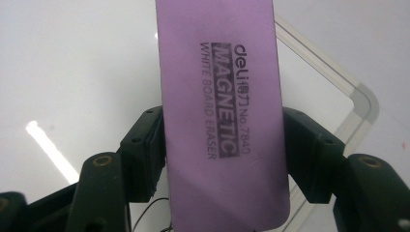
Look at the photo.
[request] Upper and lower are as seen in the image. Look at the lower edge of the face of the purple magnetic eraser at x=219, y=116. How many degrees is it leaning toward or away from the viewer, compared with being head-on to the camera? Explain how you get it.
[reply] Normal (right, down, forward): x=0.10, y=0.02, z=-0.99
Result: 1 degree away
